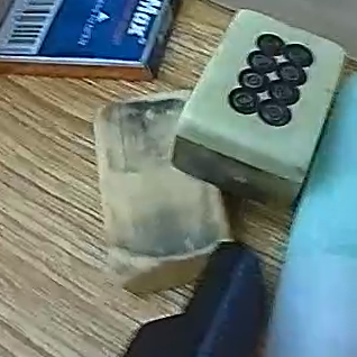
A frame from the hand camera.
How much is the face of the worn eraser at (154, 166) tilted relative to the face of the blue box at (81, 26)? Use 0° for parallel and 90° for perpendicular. 4°.
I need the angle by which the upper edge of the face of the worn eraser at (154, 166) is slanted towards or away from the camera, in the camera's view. Away from the camera by 30°.
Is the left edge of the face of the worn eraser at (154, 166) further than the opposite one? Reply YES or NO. YES
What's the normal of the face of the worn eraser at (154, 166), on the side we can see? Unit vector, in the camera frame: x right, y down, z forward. (-0.32, -0.45, -0.83)
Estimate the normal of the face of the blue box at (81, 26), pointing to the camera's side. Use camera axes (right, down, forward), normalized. (-0.25, -0.48, -0.84)
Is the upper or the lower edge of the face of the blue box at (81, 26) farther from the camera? The upper edge.
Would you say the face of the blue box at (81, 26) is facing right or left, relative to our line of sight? Left.
